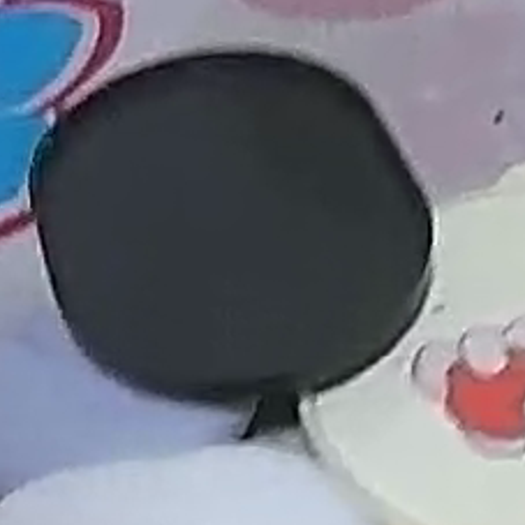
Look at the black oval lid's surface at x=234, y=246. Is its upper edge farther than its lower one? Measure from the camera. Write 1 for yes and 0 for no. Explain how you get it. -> Normal (right, down, forward): [-0.12, -0.70, -0.71]
Result: 1
